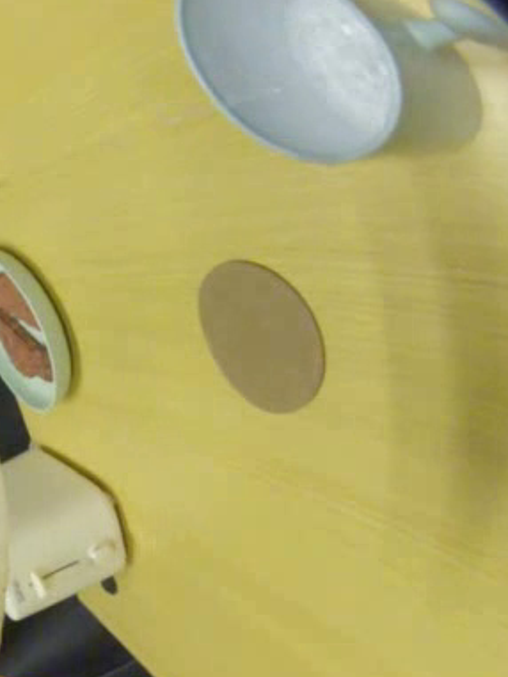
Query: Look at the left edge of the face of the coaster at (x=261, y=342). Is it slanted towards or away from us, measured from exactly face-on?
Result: away from us
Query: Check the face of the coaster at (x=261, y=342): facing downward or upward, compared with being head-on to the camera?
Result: downward
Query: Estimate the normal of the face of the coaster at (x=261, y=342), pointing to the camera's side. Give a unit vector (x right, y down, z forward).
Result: (-0.66, 0.31, -0.68)
